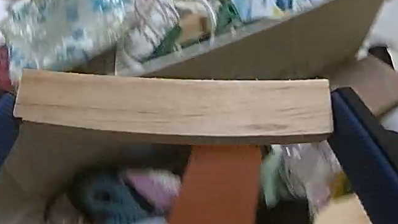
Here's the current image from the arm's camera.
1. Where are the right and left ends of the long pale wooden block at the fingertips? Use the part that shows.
(332,114) and (16,92)
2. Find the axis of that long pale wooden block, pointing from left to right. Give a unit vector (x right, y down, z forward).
x=1.00, y=0.06, z=0.01
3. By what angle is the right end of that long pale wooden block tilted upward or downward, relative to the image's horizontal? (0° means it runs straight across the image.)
4° downward.
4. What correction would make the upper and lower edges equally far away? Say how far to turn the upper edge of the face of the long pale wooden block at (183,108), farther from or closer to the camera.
Turn it 15° closer to the camera.
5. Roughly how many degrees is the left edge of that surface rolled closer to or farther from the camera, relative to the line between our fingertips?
4° farther from the camera.
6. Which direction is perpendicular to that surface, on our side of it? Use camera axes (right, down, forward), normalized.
x=0.03, y=-0.25, z=-0.97
